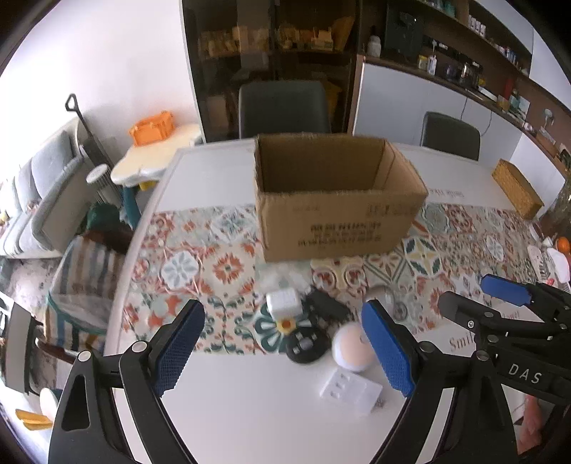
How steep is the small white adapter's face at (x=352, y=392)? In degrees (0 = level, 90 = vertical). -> 1°.
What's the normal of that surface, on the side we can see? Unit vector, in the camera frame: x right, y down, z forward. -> (-0.03, -0.62, -0.79)
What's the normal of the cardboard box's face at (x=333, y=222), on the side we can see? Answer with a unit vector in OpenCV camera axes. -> (0.07, 0.80, -0.60)
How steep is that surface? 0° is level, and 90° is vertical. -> 88°.
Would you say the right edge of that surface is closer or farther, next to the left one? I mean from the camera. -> Farther.
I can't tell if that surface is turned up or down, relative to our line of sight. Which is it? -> Down.
